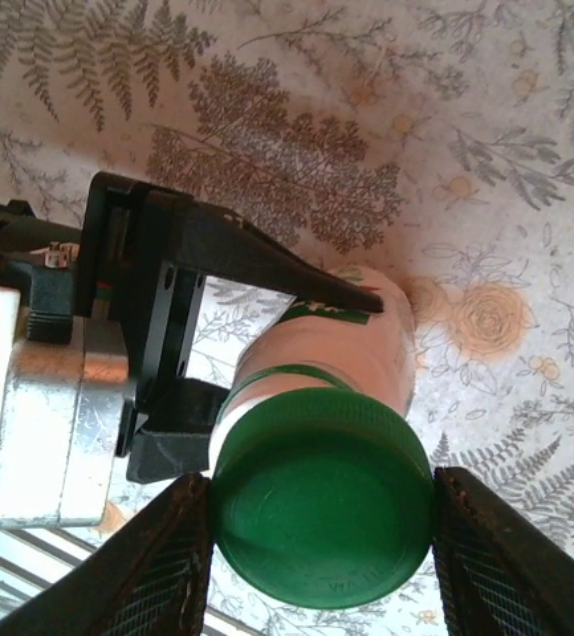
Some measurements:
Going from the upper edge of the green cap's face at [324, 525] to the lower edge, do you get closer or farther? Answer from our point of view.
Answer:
farther
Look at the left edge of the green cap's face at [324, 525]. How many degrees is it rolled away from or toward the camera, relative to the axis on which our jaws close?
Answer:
1 degree away
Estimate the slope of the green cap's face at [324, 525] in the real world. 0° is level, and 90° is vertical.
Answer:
7 degrees
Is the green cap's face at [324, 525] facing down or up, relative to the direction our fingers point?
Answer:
up
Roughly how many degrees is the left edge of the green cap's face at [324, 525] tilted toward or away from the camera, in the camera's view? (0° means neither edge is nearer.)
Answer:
1 degree away
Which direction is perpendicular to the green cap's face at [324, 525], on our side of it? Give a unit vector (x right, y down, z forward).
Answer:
(-0.08, 0.21, -0.98)
